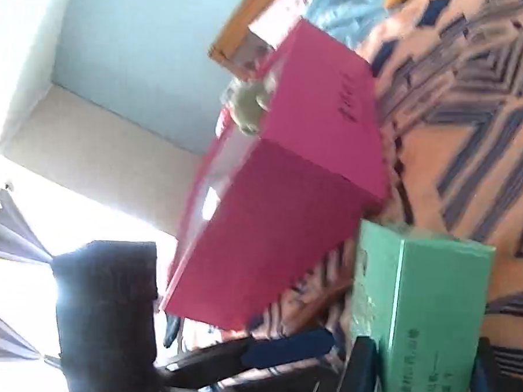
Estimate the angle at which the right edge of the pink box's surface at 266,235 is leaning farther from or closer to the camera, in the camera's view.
Closer by 5°
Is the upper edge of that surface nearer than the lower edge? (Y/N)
Y
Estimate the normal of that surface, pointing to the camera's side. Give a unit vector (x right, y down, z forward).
x=-0.08, y=0.73, z=-0.68
